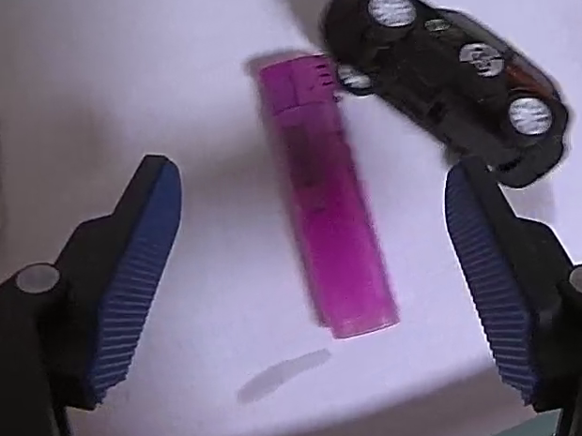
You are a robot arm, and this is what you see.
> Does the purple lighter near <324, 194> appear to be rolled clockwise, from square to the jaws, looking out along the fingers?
No
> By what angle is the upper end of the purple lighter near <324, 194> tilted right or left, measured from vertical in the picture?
Left by 15 degrees
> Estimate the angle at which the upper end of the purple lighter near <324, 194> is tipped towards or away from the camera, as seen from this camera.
Towards by 1 degree
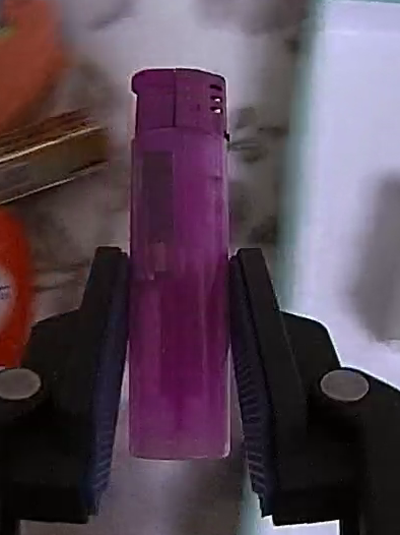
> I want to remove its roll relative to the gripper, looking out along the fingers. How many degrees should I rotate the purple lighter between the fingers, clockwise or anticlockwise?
0 degrees
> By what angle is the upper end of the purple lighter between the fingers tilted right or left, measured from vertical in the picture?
0 degrees
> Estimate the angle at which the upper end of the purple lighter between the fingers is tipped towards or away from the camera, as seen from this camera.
Towards by 1 degree
